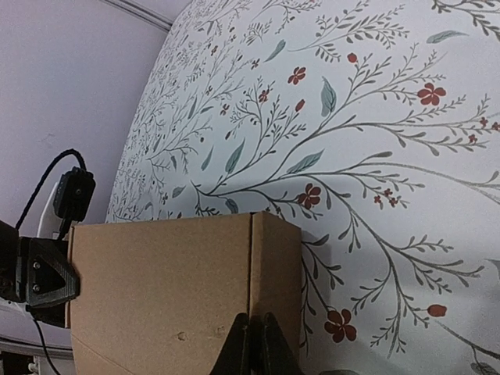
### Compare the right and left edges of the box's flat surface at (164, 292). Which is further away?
left

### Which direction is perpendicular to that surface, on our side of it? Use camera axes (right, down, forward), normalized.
(-0.49, -0.26, -0.84)

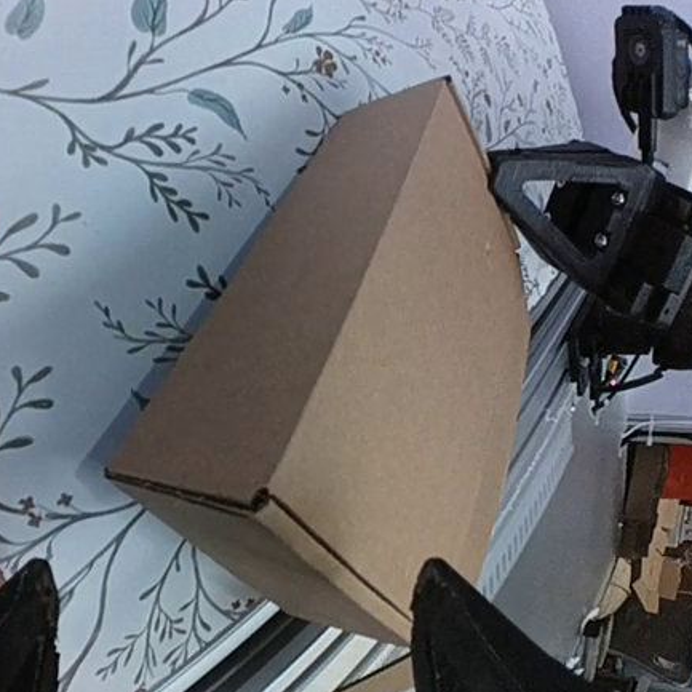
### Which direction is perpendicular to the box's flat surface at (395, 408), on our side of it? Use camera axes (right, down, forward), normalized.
(0.83, -0.07, -0.55)

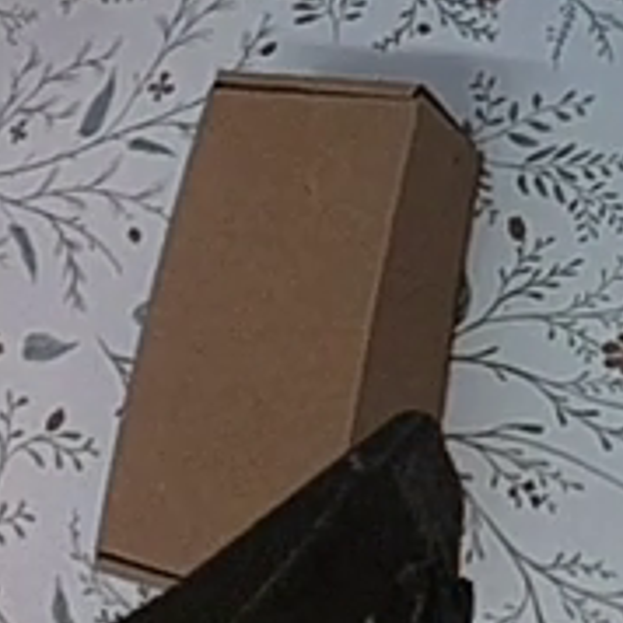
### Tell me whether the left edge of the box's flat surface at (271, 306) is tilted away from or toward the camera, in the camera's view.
away

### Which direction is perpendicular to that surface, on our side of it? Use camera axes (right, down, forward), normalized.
(-0.51, -0.30, -0.81)

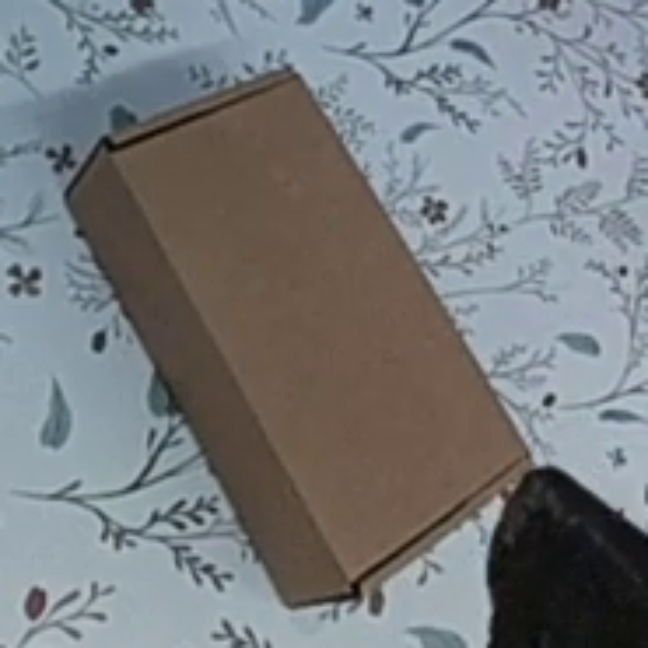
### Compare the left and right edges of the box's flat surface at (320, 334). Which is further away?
right

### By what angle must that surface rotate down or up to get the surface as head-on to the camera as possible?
turn it down by 20 degrees

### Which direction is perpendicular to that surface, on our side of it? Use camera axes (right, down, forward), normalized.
(0.46, -0.31, -0.83)

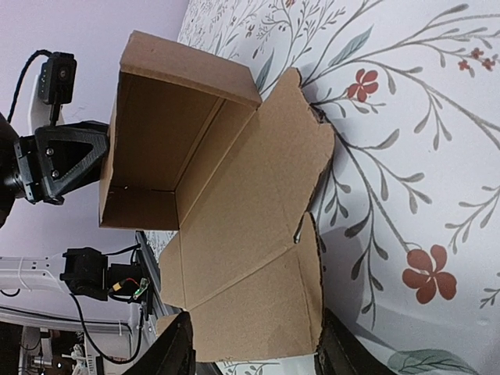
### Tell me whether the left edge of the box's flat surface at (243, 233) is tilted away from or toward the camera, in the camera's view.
away

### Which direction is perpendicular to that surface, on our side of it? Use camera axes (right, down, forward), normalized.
(-0.85, -0.14, -0.51)

